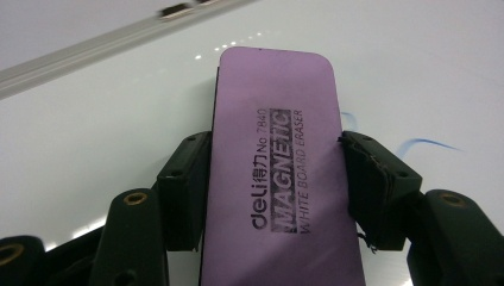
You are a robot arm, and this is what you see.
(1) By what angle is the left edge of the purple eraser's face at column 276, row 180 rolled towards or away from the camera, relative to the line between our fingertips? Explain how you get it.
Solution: Normal (right, down, forward): [0.09, -0.39, -0.91]
Line between the fingertips: [1.00, 0.00, 0.00]
Result: Towards by 5 degrees
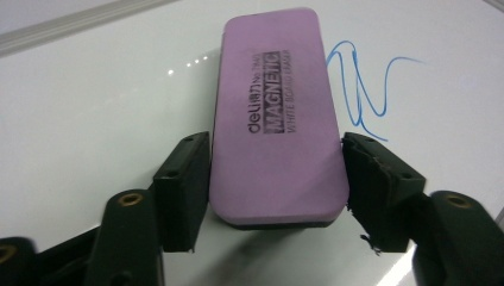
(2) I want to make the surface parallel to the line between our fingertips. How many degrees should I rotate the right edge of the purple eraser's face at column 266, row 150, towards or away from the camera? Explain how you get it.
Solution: Normal (right, down, forward): [-0.06, -0.42, -0.90]
Line between the fingertips: [1.00, 0.00, 0.00]
Result: Turn it away from the camera by 3 degrees
